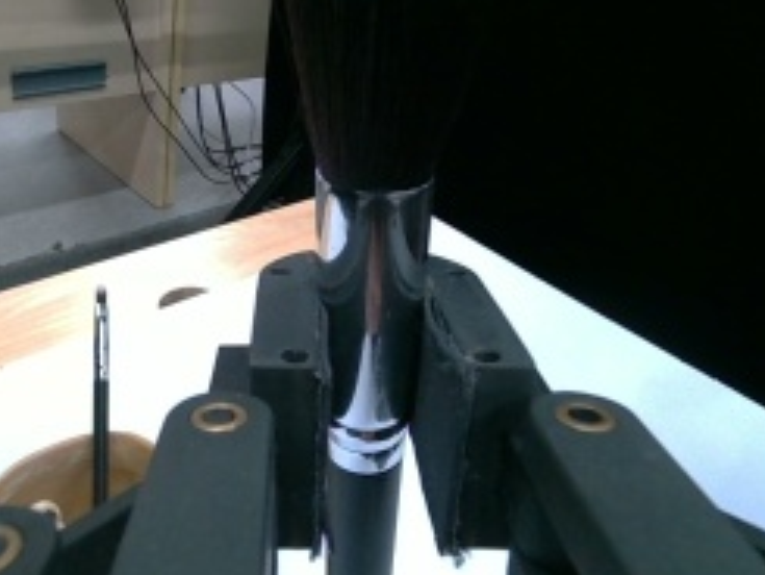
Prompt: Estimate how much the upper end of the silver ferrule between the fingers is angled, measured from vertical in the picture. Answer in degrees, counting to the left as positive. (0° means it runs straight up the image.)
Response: 1

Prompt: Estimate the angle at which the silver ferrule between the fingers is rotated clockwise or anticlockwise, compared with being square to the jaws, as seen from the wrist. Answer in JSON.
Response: {"direction": "anticlockwise", "degrees": 4}

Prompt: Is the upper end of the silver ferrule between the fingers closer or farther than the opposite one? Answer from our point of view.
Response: Closer.

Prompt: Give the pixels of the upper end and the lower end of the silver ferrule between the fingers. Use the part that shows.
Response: (369,176) and (373,473)

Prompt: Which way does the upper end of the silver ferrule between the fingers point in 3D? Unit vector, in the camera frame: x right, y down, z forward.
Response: x=-0.01, y=-0.90, z=-0.44

